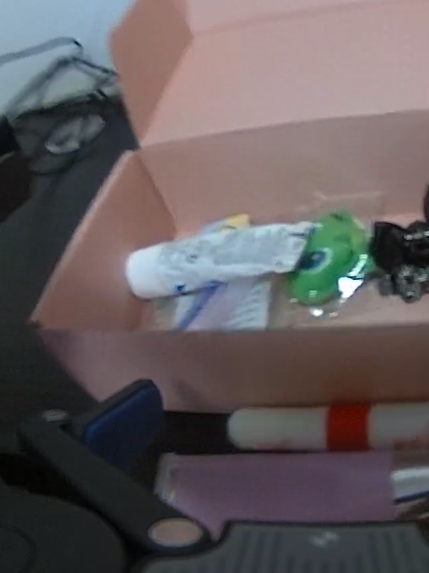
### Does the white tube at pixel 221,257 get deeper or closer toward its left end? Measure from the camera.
deeper

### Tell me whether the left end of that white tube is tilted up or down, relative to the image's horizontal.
down

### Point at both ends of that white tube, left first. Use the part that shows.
126,277 and 317,238

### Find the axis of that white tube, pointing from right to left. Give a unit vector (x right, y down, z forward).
[-0.94, 0.18, 0.29]

